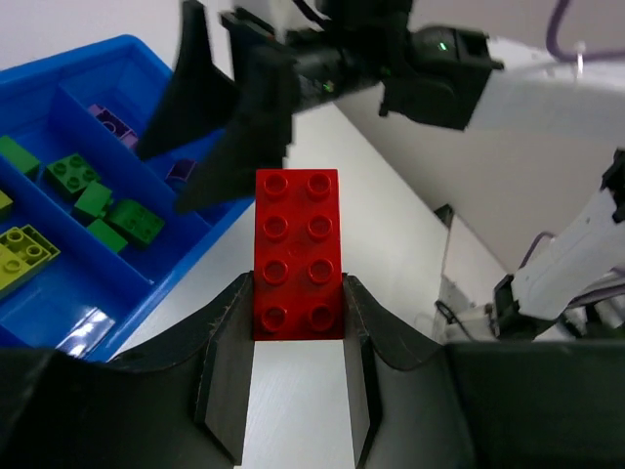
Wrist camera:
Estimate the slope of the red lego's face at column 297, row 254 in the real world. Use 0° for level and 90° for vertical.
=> 41°
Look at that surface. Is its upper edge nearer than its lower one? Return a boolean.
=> false
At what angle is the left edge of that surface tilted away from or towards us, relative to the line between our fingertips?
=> 1° towards
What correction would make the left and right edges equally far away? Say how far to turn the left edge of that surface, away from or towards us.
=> turn it 2° towards us
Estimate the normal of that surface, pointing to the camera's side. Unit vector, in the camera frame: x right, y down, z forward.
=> (0.01, -0.24, -0.97)
